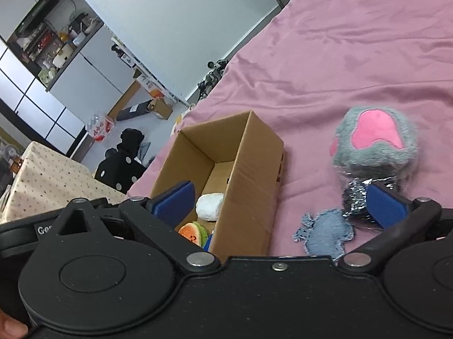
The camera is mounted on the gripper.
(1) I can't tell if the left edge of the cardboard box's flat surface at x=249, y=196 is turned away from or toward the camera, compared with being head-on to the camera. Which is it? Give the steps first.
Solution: Normal (right, down, forward): x=0.70, y=-0.14, z=-0.70
Result: toward
